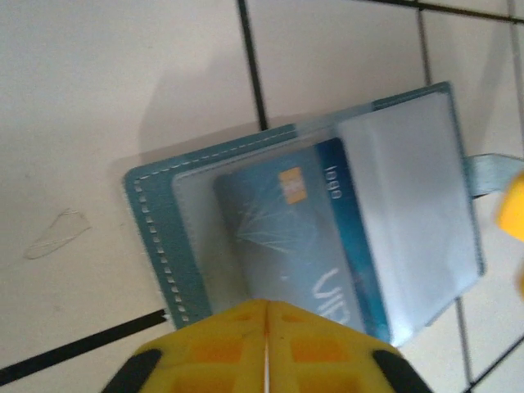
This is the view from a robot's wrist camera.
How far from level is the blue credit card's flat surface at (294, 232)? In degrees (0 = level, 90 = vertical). 2°.
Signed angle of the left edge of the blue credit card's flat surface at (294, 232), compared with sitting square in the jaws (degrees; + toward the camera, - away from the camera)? 29
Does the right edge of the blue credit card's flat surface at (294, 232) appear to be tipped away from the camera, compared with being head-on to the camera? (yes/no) Yes.
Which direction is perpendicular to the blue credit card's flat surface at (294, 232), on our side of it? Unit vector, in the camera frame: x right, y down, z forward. x=0.49, y=0.00, z=-0.87
